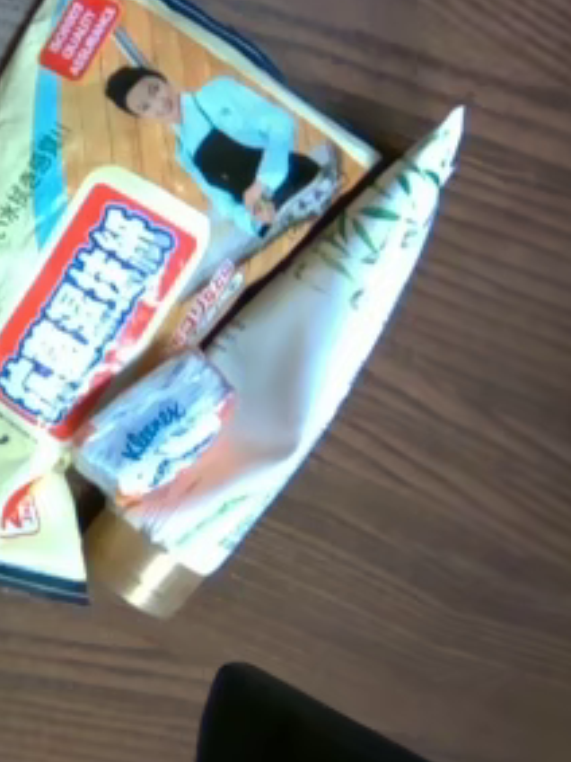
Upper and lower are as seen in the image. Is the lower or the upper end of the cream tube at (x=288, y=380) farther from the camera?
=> Upper.
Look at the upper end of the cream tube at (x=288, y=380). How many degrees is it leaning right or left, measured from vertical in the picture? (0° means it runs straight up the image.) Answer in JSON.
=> {"direction": "right", "degrees": 31}
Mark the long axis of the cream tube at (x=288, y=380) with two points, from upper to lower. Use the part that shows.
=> (x=455, y=107) and (x=146, y=612)
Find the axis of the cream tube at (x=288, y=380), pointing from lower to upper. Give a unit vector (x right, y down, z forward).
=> (0.45, -0.88, 0.15)
